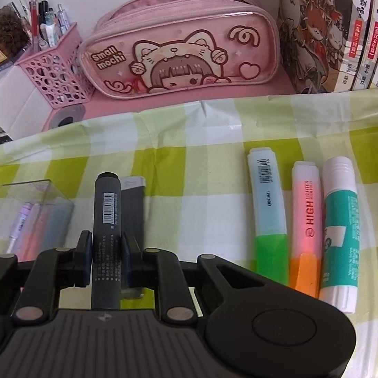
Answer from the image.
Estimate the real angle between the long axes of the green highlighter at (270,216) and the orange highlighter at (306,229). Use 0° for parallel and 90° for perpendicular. 8°
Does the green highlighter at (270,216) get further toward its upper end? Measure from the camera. yes
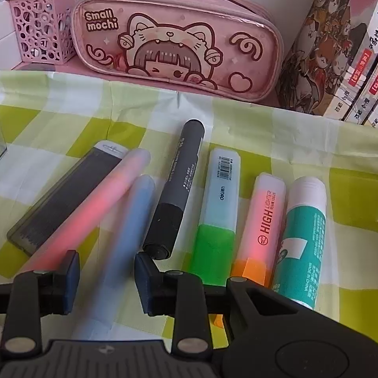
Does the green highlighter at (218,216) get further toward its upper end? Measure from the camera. yes
